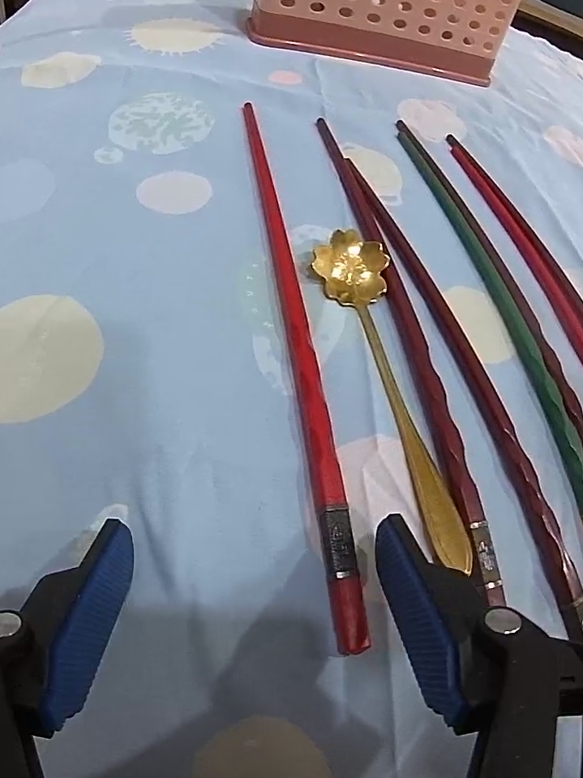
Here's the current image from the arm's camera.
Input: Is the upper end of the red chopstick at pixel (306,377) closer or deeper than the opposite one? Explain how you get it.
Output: Ends: upper (245,103); lower (355,654)
Axis, lower to upper (right, down, forward): [-0.16, -0.88, 0.46]
Result: Deeper
